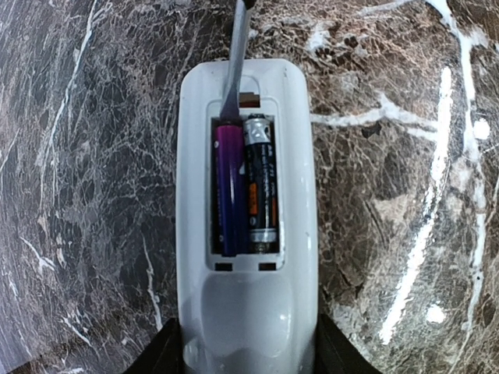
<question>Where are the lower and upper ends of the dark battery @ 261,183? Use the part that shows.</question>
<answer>264,252 and 258,114</answer>
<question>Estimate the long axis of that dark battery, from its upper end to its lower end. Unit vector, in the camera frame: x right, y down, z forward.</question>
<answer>(0.04, 0.99, -0.12)</answer>
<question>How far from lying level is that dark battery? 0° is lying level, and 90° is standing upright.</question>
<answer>10°</answer>
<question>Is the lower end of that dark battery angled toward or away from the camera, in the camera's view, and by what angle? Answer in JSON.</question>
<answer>{"direction": "toward", "degrees": 8}</answer>
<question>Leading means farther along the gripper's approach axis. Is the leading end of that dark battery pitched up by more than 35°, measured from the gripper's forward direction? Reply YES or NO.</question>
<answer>YES</answer>
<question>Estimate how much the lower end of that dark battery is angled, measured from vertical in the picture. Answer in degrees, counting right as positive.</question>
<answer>3</answer>
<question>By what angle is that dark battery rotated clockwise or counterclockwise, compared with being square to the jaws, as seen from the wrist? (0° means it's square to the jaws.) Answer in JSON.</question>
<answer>{"direction": "counterclockwise", "degrees": 1}</answer>
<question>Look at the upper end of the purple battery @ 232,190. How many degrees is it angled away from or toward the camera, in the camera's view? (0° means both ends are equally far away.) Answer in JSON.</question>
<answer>{"direction": "away", "degrees": 7}</answer>
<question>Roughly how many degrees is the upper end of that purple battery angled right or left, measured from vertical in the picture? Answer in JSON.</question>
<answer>{"direction": "left", "degrees": 3}</answer>
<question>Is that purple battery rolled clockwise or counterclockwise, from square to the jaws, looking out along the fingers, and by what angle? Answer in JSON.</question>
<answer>{"direction": "counterclockwise", "degrees": 3}</answer>
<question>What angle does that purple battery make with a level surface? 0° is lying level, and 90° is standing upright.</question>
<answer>10°</answer>
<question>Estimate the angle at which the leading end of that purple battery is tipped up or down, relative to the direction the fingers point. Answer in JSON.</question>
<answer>{"direction": "up", "degrees": 59}</answer>
